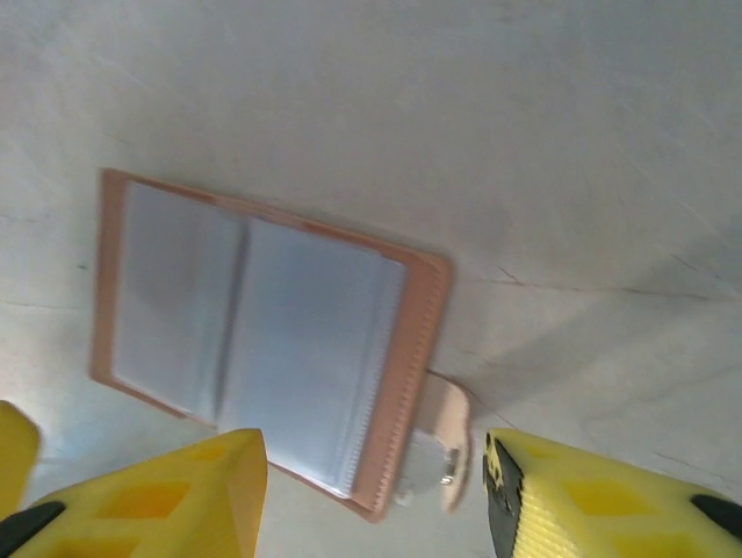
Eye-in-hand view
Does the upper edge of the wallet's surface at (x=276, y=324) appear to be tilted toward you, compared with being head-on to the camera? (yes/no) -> yes
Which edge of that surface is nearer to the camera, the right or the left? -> right
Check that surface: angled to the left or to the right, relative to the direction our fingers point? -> left
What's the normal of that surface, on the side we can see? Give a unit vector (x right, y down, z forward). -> (-0.42, 0.12, -0.90)
